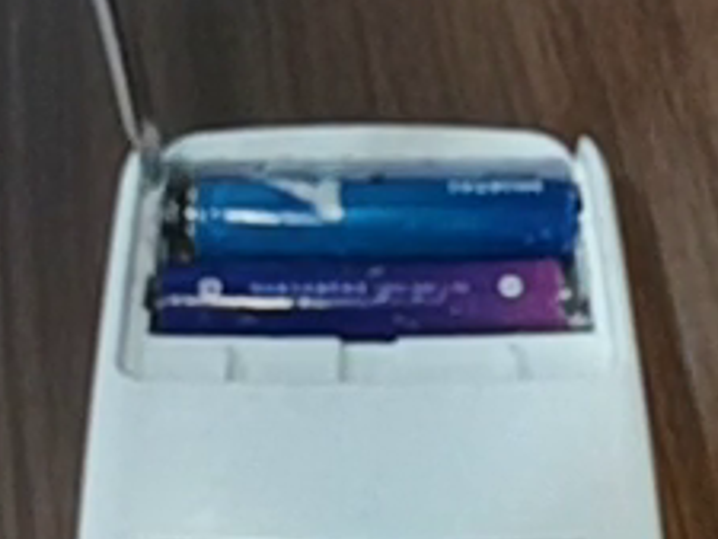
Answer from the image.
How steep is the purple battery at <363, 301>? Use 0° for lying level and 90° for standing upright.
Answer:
32°.
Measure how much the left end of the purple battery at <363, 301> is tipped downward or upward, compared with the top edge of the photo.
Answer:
0°.
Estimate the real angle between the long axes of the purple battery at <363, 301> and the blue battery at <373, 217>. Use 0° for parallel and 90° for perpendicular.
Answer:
2°.
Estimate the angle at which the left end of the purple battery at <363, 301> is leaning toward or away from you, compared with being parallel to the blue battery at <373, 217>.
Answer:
Toward by 2°.
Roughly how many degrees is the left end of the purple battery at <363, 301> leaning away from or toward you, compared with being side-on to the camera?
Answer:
Toward by 1°.
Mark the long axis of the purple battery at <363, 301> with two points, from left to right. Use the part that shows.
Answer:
<151, 297> and <575, 299>
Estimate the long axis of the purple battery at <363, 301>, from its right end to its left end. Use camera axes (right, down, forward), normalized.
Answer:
x=-1.00, y=0.00, z=-0.01
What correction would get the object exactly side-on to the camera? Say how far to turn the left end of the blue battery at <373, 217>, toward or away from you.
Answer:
Turn it toward me by 1°.
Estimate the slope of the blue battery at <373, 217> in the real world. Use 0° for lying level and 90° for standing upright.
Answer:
30°.
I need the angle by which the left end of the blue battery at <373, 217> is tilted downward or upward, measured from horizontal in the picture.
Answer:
0°.
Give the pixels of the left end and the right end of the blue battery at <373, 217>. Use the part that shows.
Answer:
<167, 214> and <579, 217>
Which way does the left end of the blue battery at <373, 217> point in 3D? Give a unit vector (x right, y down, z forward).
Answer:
x=-1.00, y=-0.01, z=0.02
